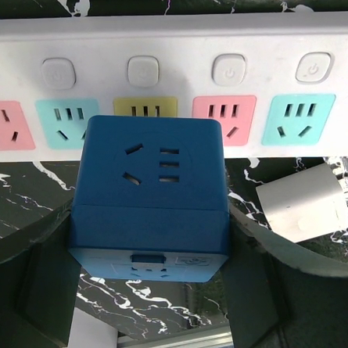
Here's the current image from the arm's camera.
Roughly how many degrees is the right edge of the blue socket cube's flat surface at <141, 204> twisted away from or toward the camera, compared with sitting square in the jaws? 0°
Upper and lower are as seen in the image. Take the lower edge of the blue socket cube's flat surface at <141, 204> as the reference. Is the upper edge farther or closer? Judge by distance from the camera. Farther
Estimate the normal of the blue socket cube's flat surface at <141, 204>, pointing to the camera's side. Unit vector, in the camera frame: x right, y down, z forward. [0.06, -0.43, -0.90]
